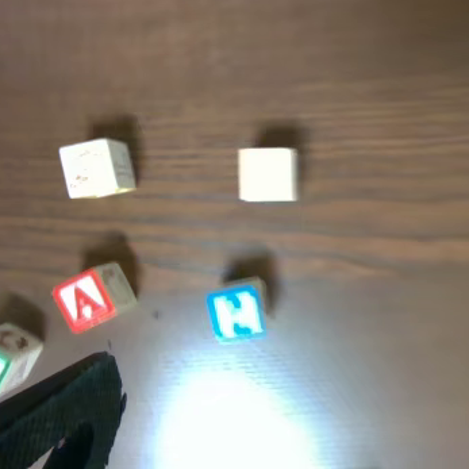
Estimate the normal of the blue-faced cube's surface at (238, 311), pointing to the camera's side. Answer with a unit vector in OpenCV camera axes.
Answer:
(-0.21, 0.05, -0.98)
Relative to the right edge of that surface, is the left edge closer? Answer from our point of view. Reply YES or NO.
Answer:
NO
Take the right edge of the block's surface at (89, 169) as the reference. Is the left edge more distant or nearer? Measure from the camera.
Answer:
More distant.
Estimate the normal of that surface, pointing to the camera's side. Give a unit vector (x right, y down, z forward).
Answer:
(-0.21, 0.09, -0.97)
